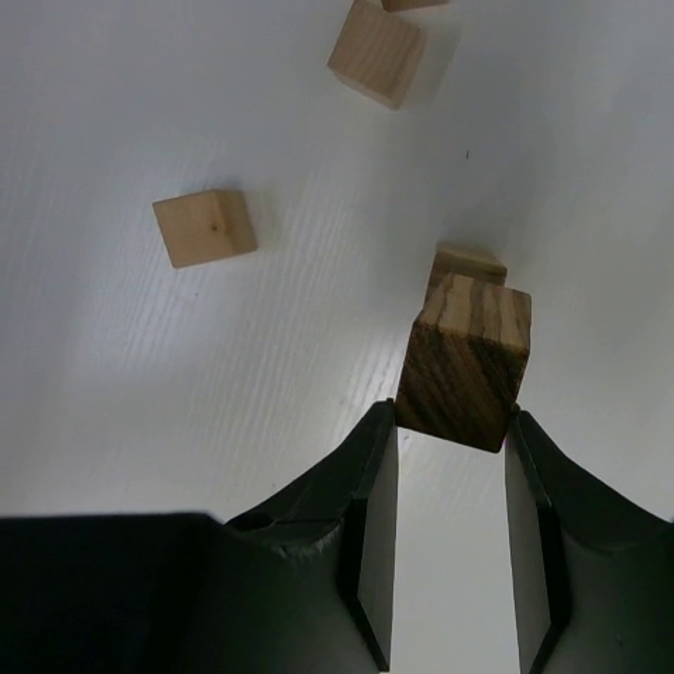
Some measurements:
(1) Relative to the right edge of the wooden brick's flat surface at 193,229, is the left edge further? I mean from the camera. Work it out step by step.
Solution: Normal (right, down, forward): x=-0.17, y=0.23, z=-0.96
Result: yes
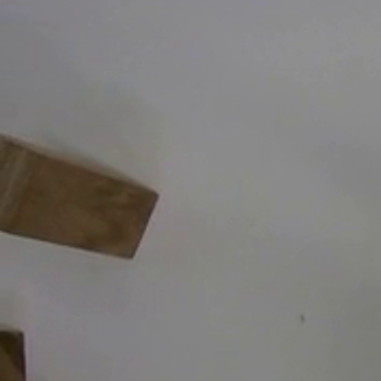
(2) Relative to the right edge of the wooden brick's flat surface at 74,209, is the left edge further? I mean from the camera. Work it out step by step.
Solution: Normal (right, down, forward): x=0.72, y=0.34, z=-0.61
Result: no
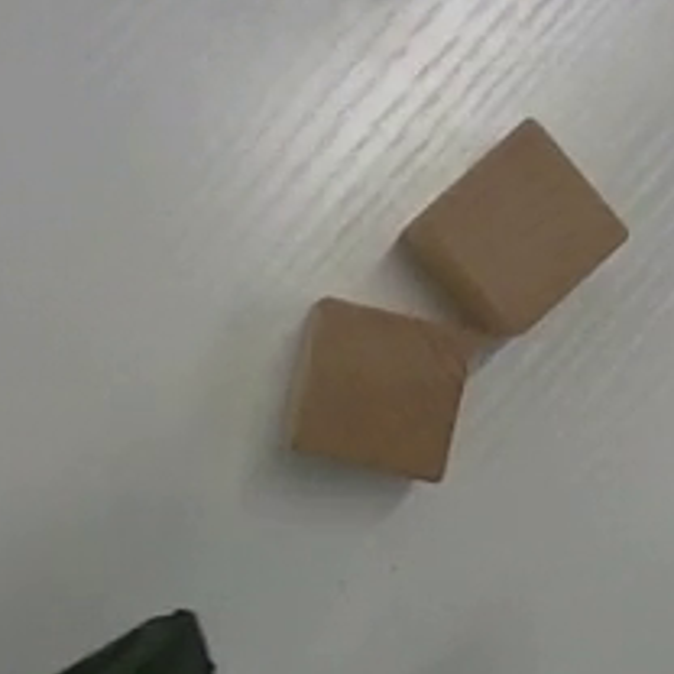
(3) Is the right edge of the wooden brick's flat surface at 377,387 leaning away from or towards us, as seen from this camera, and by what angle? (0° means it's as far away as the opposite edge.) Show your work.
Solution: Normal (right, down, forward): x=0.04, y=-0.03, z=-1.00
Result: away by 4 degrees
